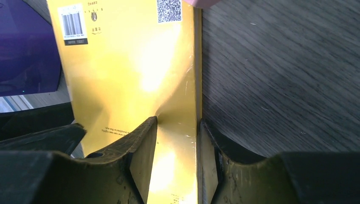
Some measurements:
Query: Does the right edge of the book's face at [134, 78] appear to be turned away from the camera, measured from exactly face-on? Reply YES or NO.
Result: NO
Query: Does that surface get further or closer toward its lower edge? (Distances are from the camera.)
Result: Further.
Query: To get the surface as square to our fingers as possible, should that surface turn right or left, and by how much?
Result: Turn it right by 28 degrees.
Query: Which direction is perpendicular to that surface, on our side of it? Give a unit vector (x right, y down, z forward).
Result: [-0.42, 0.30, -0.86]
